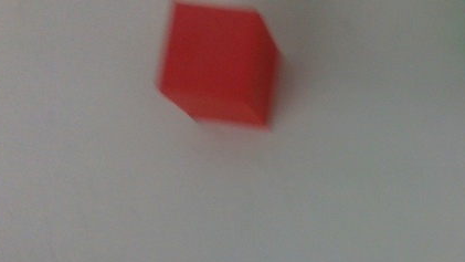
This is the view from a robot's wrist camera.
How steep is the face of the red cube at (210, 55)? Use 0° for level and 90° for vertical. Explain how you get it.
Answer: Normal (right, down, forward): (-0.25, -0.15, -0.96)
Up: (-0.27, -0.26, -0.93)
Result: 6°.
